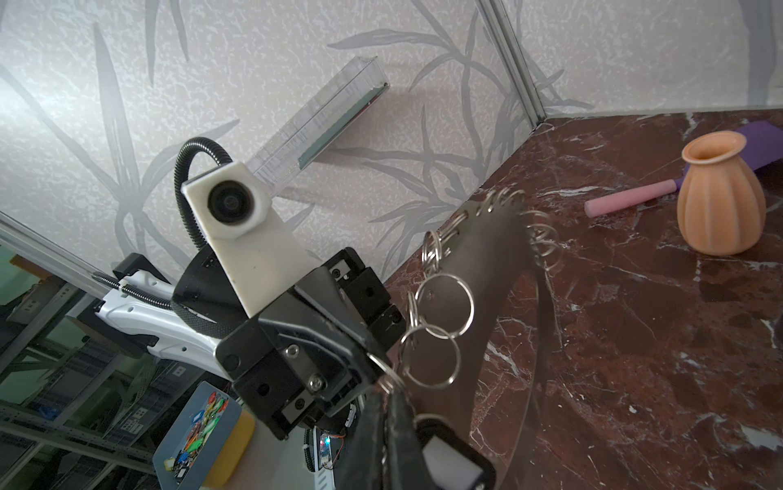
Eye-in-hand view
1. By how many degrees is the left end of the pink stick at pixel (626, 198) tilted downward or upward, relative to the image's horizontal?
17° downward.
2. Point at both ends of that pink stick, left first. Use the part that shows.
(585, 211) and (676, 184)
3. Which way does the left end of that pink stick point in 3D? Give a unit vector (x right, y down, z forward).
[-0.88, 0.28, 0.39]
